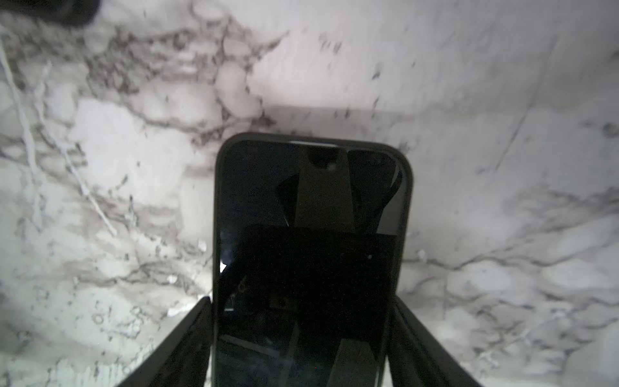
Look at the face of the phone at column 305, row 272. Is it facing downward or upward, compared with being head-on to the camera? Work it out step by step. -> Normal (right, down, forward): (-0.02, 0.16, -0.99)
Result: down
